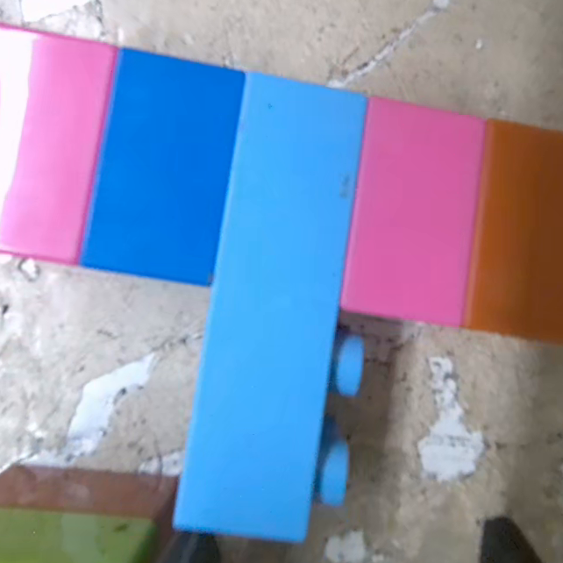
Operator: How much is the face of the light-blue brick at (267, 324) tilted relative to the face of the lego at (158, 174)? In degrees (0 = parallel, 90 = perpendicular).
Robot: 1°
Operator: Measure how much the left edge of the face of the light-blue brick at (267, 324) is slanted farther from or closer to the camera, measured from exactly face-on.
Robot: farther by 1°
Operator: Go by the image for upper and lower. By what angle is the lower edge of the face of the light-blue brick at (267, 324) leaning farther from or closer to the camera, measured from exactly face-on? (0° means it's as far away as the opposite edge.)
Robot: farther by 5°
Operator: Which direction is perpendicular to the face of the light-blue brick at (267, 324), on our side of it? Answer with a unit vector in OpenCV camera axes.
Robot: [0.00, 0.01, -1.00]
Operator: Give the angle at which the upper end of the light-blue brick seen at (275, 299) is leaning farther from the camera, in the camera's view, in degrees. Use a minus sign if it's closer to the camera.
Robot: -3
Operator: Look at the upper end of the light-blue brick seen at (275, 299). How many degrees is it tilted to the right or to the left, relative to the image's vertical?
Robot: right by 10°
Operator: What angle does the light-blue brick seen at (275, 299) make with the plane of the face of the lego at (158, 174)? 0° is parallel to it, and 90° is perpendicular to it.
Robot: 1°
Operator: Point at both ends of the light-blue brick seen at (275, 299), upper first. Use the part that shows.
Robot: (314, 85) and (233, 536)
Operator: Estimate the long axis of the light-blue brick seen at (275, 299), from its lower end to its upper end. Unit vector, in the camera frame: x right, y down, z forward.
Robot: [0.18, -0.98, -0.01]
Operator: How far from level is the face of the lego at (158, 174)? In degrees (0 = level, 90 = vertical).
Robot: 1°
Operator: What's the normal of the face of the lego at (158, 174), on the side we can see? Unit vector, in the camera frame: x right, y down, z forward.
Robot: [0.01, 0.03, -1.00]
